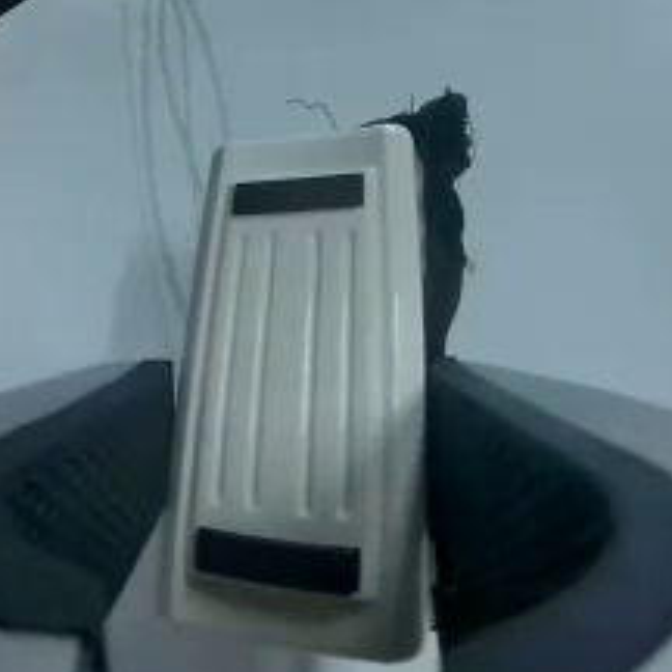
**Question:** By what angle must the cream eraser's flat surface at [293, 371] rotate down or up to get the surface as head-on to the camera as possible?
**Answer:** turn it 4 degrees down

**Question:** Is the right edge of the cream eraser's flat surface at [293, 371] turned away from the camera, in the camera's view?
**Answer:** no

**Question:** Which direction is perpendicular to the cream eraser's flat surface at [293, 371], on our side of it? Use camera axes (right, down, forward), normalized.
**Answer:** x=-0.13, y=-0.13, z=-0.98

